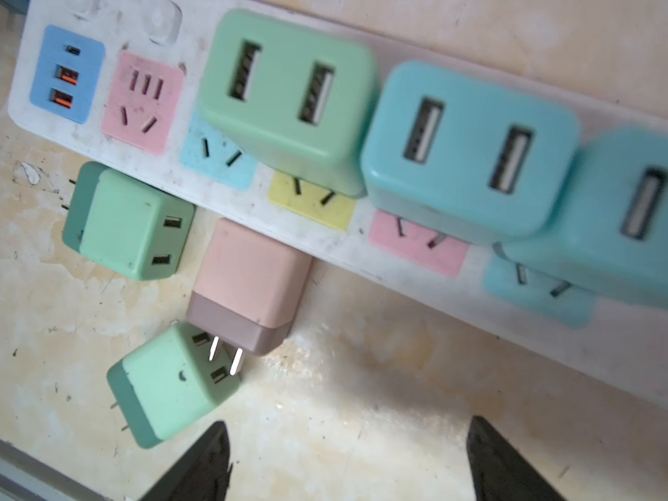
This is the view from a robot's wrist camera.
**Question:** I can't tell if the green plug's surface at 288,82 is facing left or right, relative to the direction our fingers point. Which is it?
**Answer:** left

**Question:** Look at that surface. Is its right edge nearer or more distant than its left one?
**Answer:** nearer

